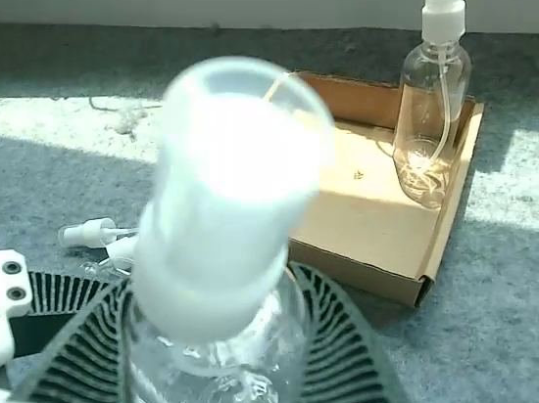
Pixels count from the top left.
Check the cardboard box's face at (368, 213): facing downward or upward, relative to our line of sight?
upward
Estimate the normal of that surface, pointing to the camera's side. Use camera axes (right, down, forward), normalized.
[-0.13, -0.59, -0.80]
